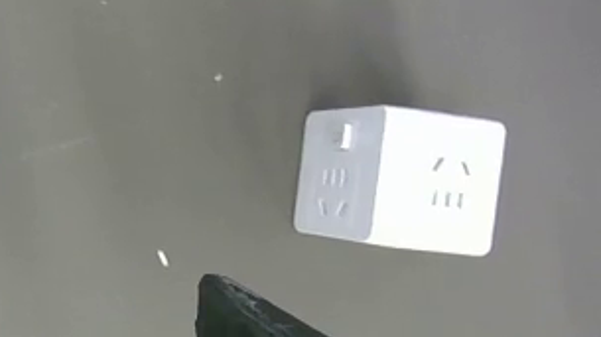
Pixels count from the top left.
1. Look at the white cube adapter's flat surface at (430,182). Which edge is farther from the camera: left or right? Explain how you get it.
Normal (right, down, forward): [0.54, 0.01, -0.84]
Result: right
